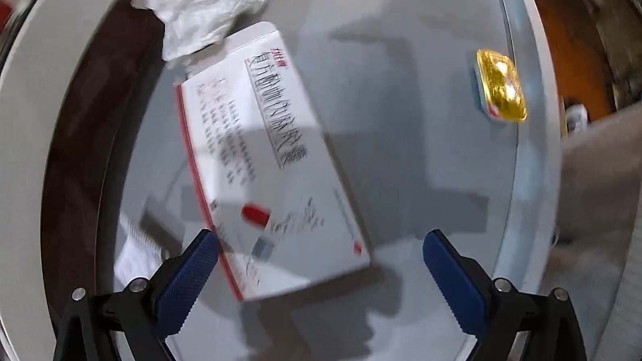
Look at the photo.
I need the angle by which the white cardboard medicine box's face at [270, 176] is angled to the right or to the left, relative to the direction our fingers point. 0 degrees
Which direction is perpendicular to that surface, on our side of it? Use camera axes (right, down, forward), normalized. x=0.02, y=-0.07, z=-1.00
